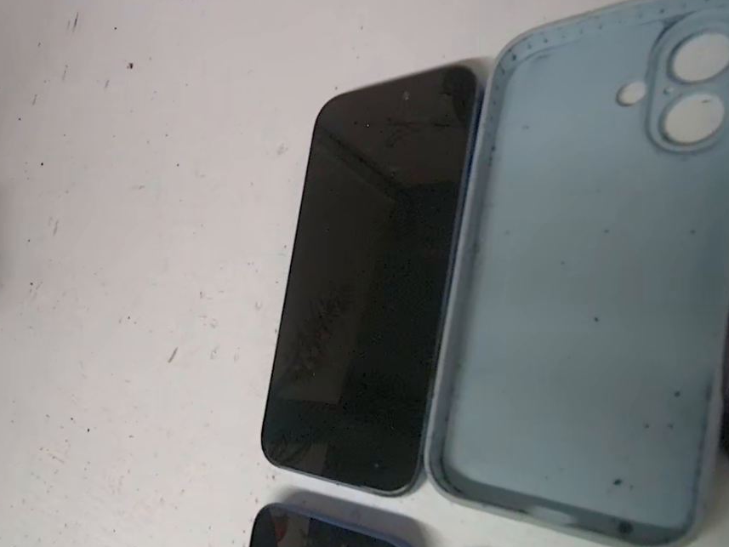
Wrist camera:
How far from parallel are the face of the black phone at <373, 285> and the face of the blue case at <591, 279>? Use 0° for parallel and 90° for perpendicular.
1 degree
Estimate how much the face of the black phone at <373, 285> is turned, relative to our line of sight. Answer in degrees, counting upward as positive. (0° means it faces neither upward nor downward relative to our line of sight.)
18
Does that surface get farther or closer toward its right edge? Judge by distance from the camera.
closer
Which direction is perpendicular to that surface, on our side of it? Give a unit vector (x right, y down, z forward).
x=-0.50, y=-0.29, z=-0.82
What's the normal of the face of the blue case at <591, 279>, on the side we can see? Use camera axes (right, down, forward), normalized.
x=-0.49, y=-0.31, z=-0.82
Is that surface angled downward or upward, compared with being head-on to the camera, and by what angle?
18 degrees upward
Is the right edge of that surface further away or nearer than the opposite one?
nearer
